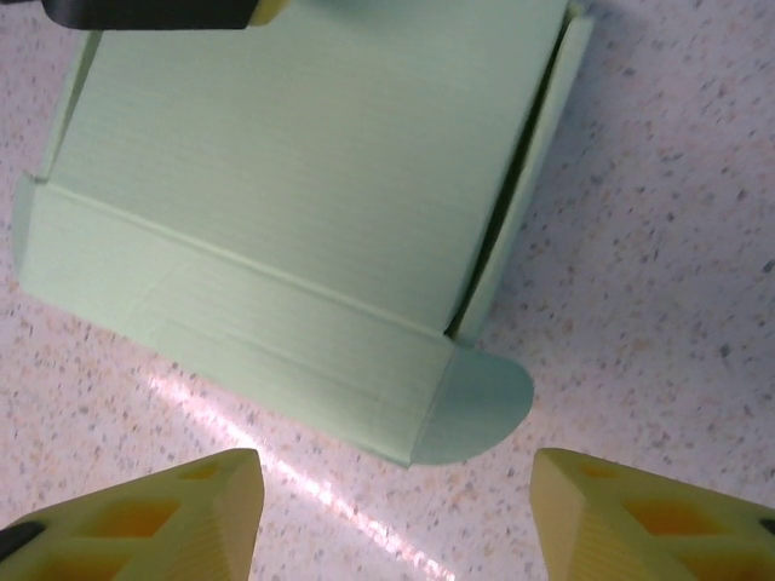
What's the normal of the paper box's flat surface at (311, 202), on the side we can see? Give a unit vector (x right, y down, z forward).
(-0.17, -0.03, -0.99)
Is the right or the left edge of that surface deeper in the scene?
The left edge.
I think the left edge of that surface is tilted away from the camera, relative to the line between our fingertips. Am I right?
Yes.
